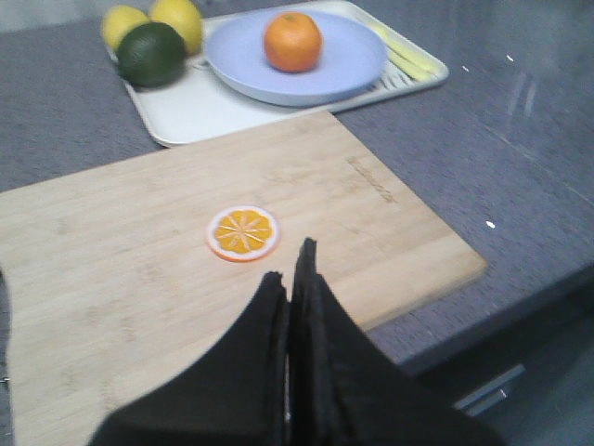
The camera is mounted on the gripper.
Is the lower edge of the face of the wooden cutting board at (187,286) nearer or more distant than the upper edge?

Nearer.

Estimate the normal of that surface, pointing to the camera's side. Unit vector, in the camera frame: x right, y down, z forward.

x=0.04, y=-0.69, z=-0.72

